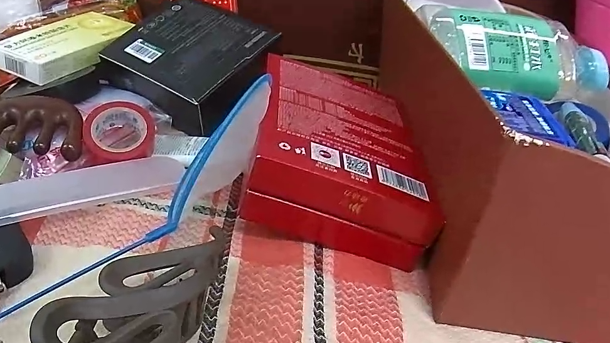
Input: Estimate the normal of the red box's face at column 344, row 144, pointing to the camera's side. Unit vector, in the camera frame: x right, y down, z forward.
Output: [0.33, -0.77, -0.55]
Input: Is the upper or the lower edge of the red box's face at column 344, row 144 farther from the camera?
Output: the upper edge
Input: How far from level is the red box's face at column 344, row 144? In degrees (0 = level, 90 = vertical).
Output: 13 deg
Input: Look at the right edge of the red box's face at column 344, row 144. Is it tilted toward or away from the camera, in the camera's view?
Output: away from the camera
